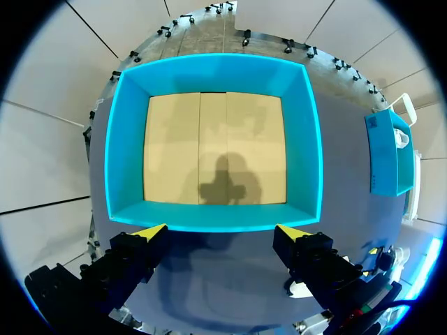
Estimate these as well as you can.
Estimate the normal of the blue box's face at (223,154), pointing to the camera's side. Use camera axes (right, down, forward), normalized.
x=0.02, y=-0.02, z=-1.00

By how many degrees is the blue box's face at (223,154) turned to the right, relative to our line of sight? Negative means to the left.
1

